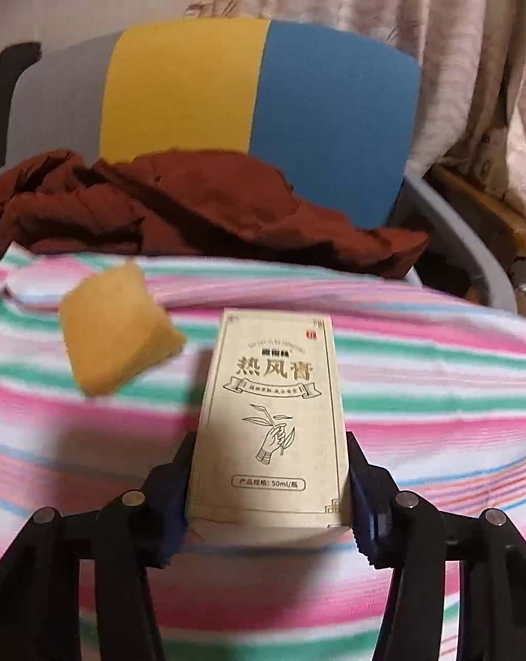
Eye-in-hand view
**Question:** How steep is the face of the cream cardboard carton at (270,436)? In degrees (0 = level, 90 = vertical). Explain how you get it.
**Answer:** Normal (right, down, forward): (0.06, -0.72, -0.69)
Up: (0.11, -0.67, -0.74)
Result: 5°

